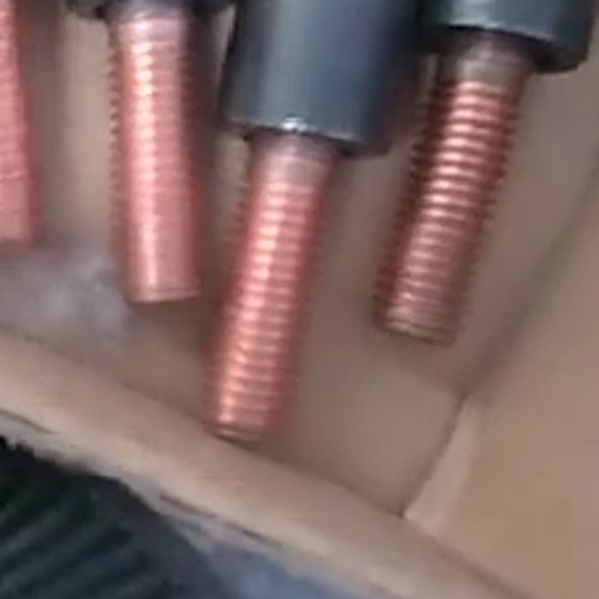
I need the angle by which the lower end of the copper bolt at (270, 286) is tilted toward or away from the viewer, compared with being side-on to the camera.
4° away.
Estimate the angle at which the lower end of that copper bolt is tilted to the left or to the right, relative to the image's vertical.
11° left.
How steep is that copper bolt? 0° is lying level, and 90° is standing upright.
6°.
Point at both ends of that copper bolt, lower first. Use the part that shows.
(239, 440) and (301, 134)
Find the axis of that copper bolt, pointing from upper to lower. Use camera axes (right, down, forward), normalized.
x=-0.20, y=0.98, z=0.08
